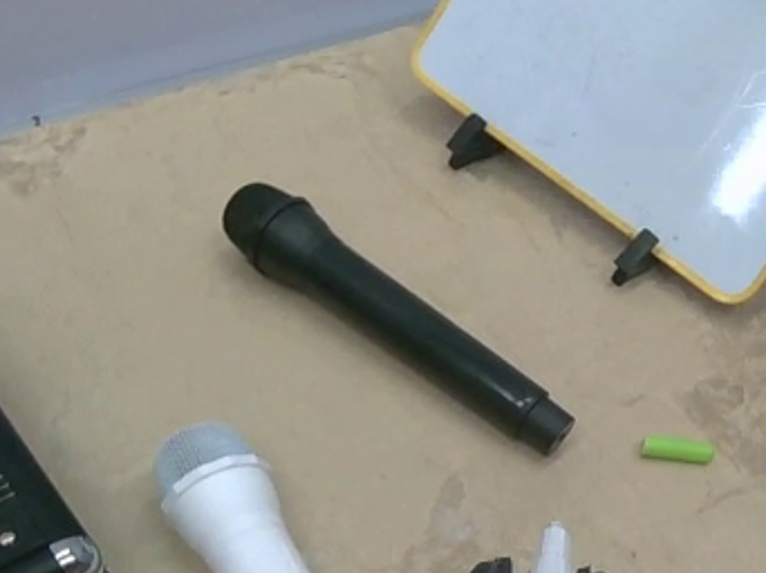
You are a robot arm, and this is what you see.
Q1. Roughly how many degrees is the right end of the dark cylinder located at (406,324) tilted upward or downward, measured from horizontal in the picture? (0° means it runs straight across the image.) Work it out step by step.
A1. Ends: right (564,437); left (231,199)
Result: down by 36°

